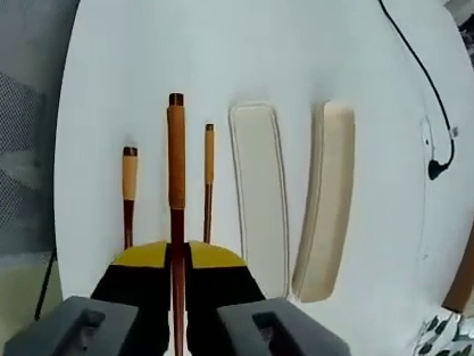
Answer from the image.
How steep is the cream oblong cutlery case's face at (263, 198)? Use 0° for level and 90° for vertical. 0 degrees.
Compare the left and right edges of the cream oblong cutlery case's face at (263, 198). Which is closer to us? The left edge.
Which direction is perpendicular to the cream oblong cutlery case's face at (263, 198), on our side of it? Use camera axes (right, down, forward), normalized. [0.24, -0.01, -0.97]
